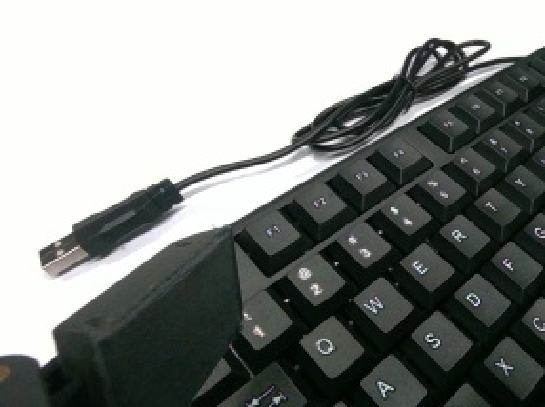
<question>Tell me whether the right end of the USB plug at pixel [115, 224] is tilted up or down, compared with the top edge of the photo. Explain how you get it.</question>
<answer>Ends: right [178, 189]; left [42, 265]
Result: up</answer>
